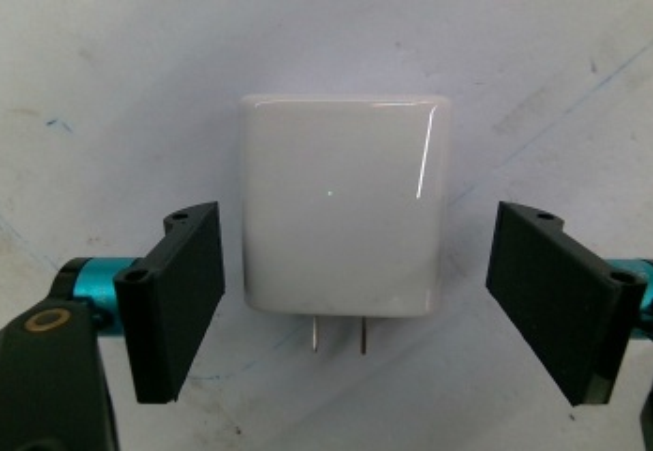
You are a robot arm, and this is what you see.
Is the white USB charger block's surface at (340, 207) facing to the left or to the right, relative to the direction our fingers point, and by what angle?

to the left by 5 degrees

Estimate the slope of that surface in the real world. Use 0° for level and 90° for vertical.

2 degrees

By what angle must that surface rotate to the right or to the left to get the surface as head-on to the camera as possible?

turn it to the right by 2 degrees

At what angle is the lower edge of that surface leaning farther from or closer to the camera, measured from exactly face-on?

farther from the camera by 9 degrees

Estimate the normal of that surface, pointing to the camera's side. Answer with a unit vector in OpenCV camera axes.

x=-0.07, y=0.19, z=-0.98

